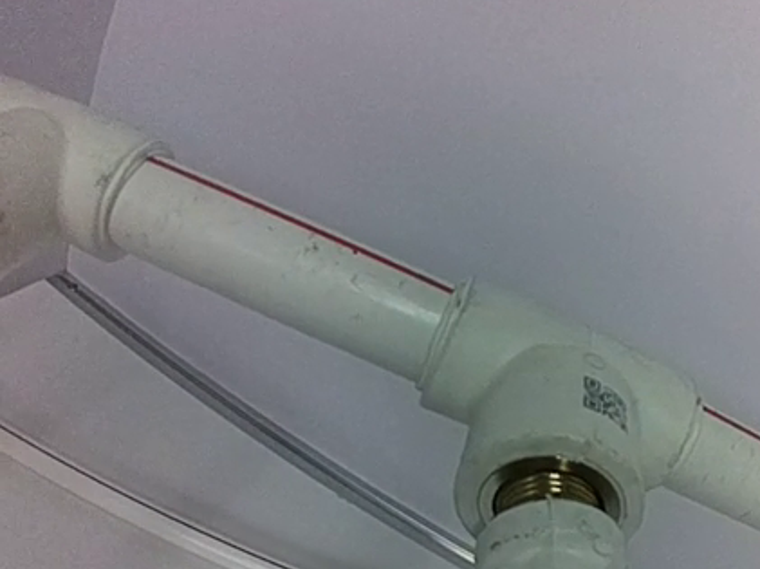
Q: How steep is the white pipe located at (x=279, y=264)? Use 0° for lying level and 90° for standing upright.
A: 0 degrees
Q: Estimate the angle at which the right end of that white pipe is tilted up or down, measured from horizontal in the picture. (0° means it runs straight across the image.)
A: 25 degrees down
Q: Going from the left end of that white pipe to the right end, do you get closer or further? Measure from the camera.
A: Closer
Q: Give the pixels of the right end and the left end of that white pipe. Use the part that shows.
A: (x=436, y=336) and (x=121, y=192)
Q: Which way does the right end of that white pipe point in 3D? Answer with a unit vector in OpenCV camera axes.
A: [0.90, 0.42, -0.10]
